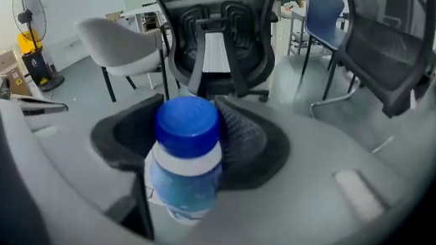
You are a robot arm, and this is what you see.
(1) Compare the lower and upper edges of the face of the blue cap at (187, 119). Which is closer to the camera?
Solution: Lower
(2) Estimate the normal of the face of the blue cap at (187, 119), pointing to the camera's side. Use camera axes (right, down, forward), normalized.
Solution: (0.11, -0.40, -0.91)
